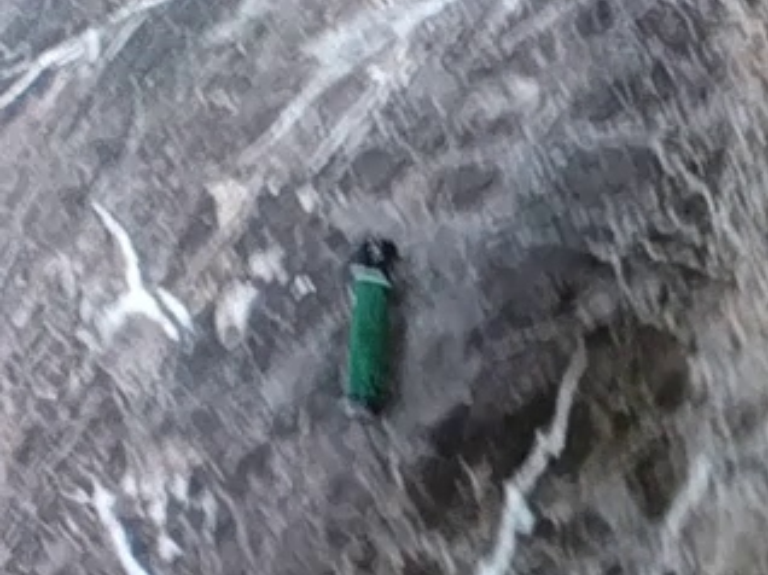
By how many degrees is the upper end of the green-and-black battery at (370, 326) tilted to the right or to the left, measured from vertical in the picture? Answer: 2° to the right.
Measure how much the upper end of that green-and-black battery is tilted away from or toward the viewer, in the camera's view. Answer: 14° away from the viewer.
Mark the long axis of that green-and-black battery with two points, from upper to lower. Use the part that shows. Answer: (375, 239) and (368, 414)
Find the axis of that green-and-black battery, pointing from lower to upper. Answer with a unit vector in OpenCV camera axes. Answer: x=0.04, y=-0.96, z=0.28
